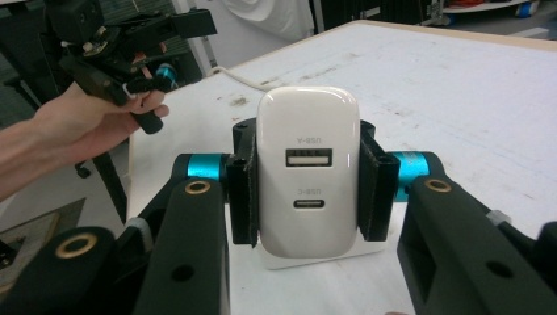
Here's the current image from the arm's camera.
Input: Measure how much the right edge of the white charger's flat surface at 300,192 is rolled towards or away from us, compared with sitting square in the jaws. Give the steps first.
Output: Normal (right, down, forward): x=-0.07, y=0.13, z=-0.99
Line between the fingertips: x=1.00, y=0.01, z=0.01
Result: Towards us by 4°.
